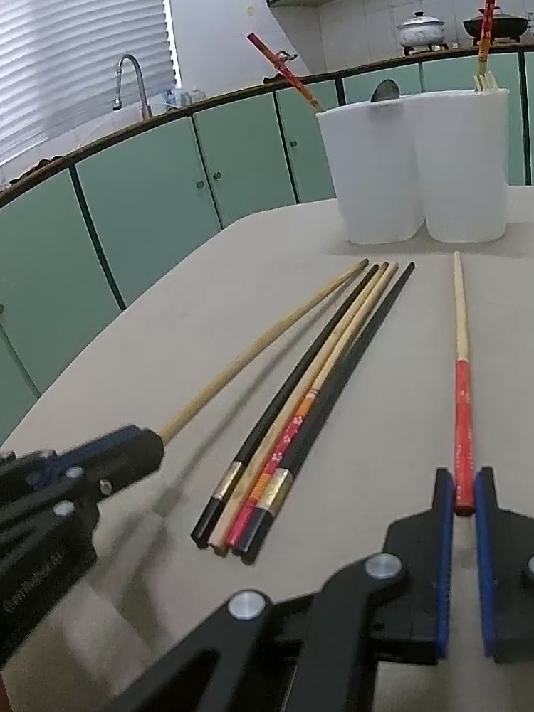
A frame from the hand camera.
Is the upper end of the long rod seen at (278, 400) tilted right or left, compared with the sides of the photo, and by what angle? right by 33 degrees
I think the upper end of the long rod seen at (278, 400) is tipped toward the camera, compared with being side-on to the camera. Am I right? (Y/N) N
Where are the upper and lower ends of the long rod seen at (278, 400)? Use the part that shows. (376, 265) and (194, 543)
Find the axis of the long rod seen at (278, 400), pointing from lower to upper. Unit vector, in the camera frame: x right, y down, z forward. (0.48, -0.58, 0.66)
